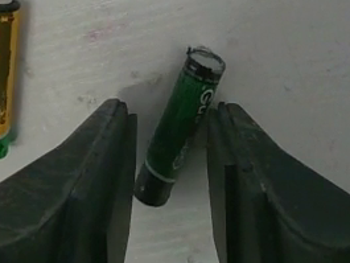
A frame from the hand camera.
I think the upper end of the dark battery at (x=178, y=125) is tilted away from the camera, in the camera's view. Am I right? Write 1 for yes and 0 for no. 0
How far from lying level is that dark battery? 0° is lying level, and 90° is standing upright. 0°
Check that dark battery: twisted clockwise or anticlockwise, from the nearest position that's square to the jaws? clockwise
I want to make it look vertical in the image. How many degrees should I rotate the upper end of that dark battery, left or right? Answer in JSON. {"turn": "left", "degrees": 24}
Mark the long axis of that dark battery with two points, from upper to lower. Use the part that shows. (x=211, y=50) and (x=143, y=203)
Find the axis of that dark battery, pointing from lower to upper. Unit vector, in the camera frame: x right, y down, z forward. x=0.37, y=-0.81, z=-0.45
